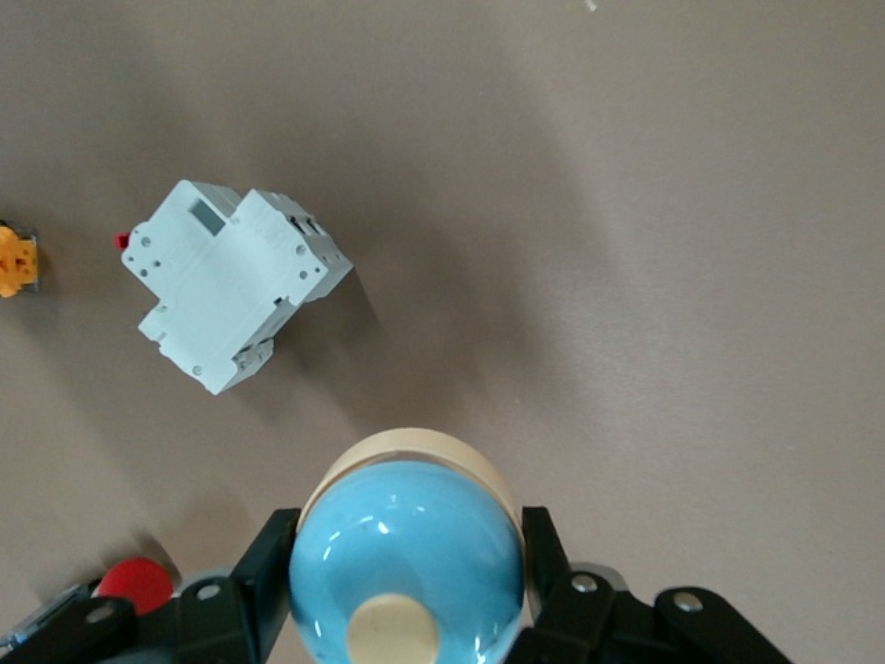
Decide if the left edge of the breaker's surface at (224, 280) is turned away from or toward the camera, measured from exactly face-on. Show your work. Normal (right, down, forward): [-0.11, 0.16, -0.98]
Result: away
